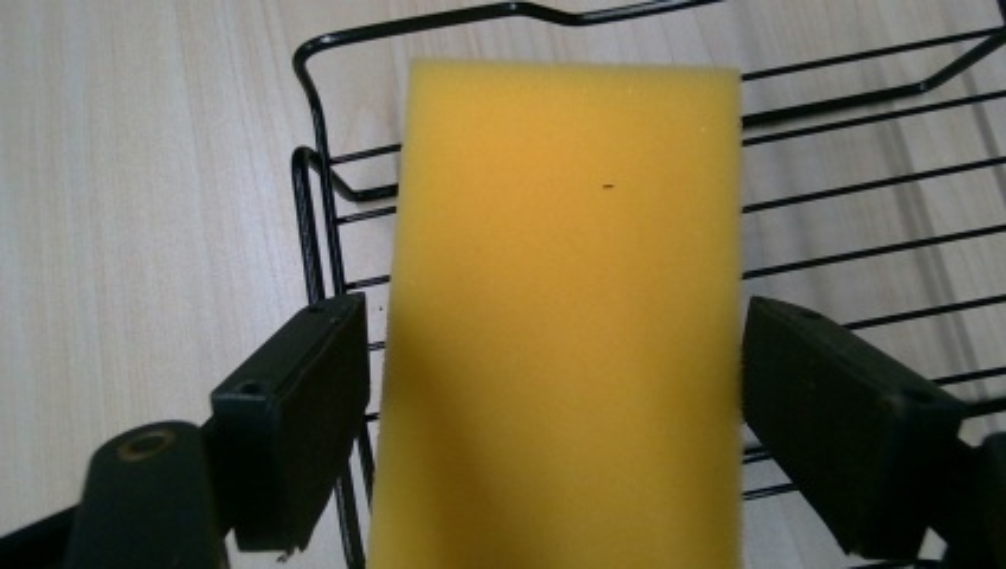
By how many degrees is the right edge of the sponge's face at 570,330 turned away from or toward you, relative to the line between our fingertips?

Toward by 2 degrees.

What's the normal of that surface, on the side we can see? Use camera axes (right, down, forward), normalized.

x=-0.02, y=-0.14, z=-0.99

